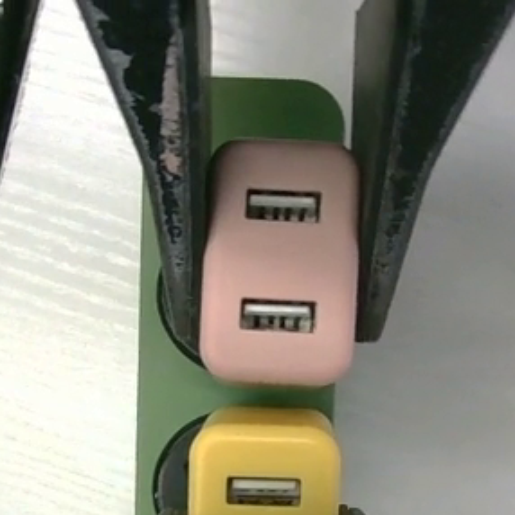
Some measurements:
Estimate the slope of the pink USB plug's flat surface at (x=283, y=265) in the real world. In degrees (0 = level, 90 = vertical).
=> 4 deg
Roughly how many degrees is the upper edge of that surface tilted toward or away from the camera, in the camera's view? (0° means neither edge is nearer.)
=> away by 9 deg
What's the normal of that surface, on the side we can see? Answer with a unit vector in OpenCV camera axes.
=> [-0.02, -0.17, -0.99]
